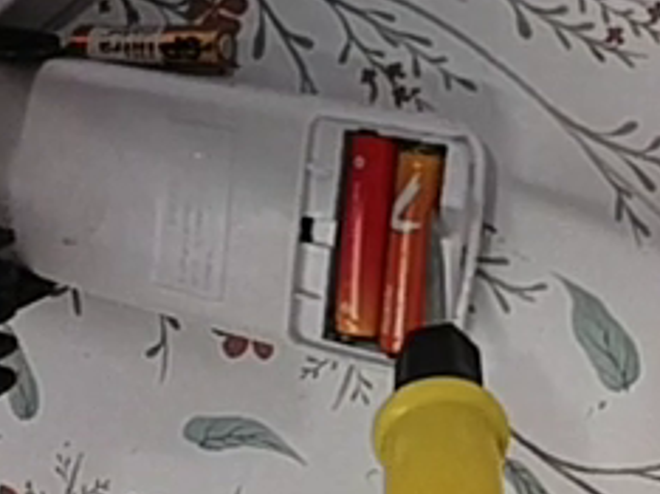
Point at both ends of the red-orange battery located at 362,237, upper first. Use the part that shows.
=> 373,133 and 351,340
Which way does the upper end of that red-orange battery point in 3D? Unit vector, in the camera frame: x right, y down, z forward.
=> (0.10, -0.98, -0.19)
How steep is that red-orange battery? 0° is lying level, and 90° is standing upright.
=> 5°
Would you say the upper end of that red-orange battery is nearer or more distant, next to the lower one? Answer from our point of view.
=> nearer
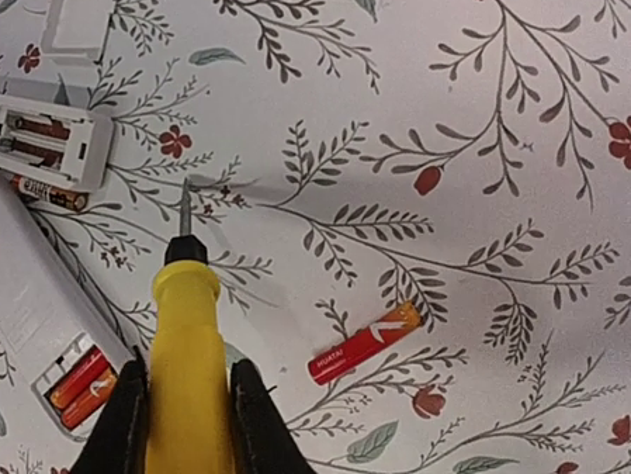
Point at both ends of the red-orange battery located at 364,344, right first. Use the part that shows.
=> 416,310 and 311,376
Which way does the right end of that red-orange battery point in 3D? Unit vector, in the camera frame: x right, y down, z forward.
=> (0.79, -0.57, -0.20)
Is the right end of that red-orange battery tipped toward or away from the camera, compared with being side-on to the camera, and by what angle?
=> 14° toward the camera
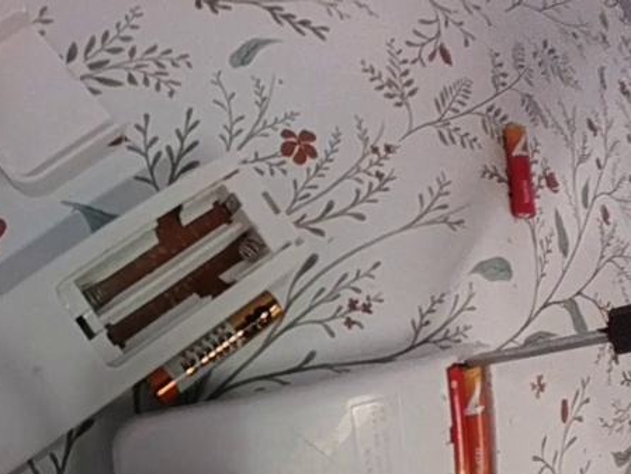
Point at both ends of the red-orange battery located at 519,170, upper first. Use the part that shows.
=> 514,123 and 523,217
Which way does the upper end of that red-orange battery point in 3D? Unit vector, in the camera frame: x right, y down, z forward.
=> (0.07, -0.96, 0.28)
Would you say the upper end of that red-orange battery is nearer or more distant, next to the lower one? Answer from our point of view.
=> more distant
